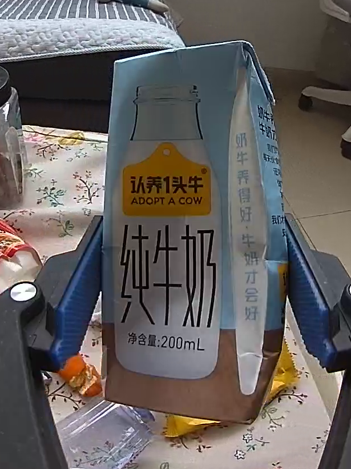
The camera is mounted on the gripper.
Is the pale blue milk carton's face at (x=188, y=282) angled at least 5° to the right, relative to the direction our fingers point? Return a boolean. False
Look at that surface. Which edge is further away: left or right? Left.
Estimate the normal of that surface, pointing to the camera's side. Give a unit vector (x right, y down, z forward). x=-0.23, y=-0.02, z=-0.97
